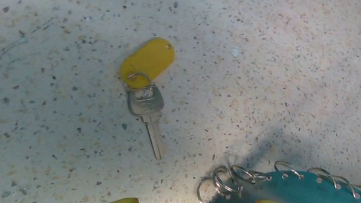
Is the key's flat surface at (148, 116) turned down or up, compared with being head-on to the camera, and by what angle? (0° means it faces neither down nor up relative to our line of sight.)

Up by 6 deg.

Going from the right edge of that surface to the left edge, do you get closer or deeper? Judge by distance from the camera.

Closer.

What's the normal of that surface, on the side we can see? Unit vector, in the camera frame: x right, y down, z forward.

x=0.42, y=-0.16, z=-0.90

